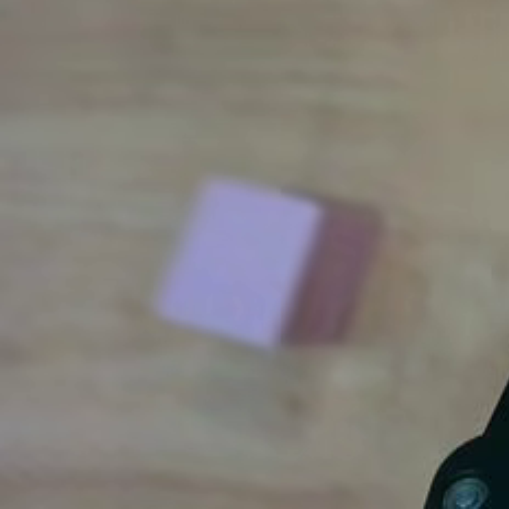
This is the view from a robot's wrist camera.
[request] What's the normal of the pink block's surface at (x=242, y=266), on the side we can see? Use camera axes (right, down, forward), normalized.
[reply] x=-0.54, y=-0.14, z=-0.83
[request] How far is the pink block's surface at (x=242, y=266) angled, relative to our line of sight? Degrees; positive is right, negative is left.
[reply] -34
